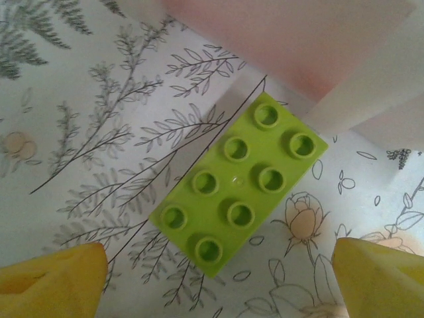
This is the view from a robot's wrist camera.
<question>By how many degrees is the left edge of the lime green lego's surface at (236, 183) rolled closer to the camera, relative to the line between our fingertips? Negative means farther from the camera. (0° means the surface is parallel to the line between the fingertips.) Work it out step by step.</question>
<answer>Normal (right, down, forward): x=-0.05, y=-0.12, z=-0.99
Line between the fingertips: x=1.00, y=-0.02, z=-0.02
Result: -2</answer>
